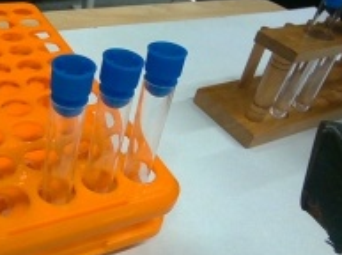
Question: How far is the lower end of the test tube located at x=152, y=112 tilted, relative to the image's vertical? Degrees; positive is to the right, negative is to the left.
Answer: -16

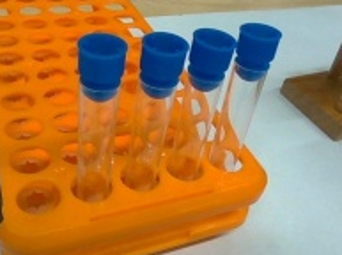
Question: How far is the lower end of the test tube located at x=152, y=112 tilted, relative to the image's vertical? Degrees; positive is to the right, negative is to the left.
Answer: -10

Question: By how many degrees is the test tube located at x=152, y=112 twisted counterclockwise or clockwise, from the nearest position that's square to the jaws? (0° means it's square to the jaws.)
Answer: Clockwise by 8 degrees

